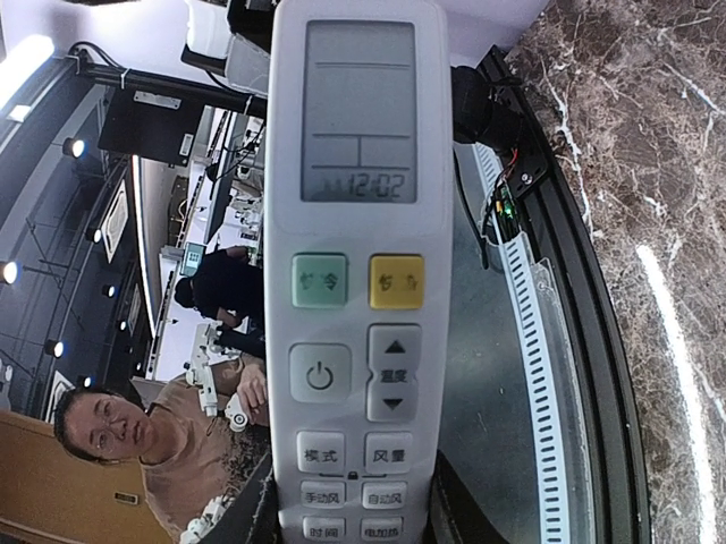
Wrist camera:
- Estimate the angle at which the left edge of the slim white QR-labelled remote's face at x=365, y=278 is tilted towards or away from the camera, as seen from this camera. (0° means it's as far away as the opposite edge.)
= towards the camera by 2°
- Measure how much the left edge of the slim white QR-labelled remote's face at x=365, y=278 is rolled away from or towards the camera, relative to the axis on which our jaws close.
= towards the camera by 1°
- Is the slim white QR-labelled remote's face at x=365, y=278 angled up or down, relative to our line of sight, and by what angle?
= down by 6°
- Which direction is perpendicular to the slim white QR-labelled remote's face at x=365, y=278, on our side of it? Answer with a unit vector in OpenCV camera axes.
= [0.03, 0.09, -1.00]
